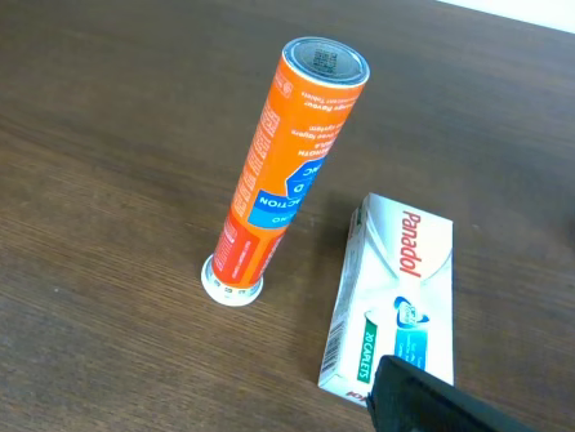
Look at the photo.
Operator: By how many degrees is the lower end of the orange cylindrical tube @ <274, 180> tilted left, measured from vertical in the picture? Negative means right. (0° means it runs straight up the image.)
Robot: 24
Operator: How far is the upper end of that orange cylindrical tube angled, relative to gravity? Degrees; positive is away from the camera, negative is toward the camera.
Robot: 0
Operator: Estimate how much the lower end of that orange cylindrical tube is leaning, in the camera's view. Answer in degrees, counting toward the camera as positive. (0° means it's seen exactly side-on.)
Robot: -49
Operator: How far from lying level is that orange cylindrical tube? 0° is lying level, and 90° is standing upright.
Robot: 89 deg.
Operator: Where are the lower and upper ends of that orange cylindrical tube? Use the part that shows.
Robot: <219, 301> and <336, 42>
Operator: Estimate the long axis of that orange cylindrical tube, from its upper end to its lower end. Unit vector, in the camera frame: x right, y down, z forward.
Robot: (-0.32, 0.61, 0.73)
